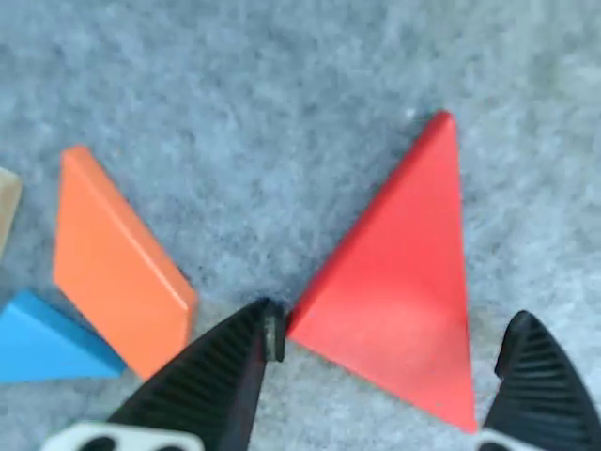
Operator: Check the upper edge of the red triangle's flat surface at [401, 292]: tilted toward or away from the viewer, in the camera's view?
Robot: toward
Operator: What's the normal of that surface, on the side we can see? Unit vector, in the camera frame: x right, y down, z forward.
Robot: x=-0.01, y=0.36, z=-0.93
